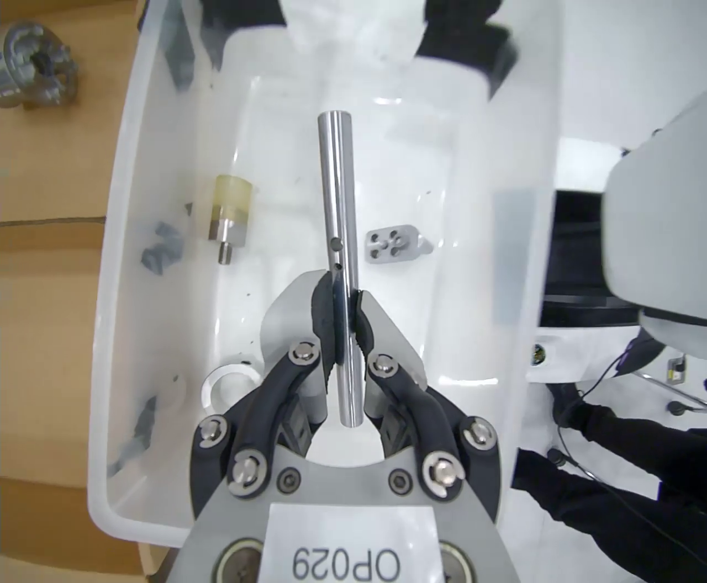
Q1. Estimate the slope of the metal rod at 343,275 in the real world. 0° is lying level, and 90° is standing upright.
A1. 9 degrees

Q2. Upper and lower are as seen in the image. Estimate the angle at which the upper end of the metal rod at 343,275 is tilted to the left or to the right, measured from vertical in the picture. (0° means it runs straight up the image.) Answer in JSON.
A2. {"direction": "left", "degrees": 4}

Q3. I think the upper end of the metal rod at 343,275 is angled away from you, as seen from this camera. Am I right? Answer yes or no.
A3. No

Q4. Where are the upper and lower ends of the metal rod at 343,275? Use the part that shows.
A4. 332,111 and 353,427

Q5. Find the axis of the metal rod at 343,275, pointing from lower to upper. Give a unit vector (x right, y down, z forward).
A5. [-0.06, -0.98, -0.17]

